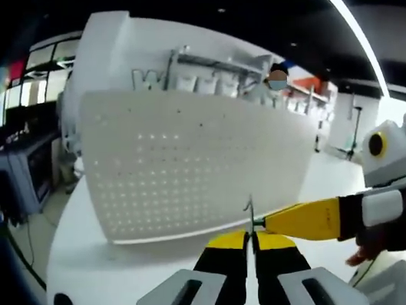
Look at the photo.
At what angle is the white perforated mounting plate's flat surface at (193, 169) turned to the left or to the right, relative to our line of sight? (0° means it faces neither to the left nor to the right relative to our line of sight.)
18° right
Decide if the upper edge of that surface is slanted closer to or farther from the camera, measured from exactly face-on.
closer
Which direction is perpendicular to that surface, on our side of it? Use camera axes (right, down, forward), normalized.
(0.33, 0.30, -0.90)
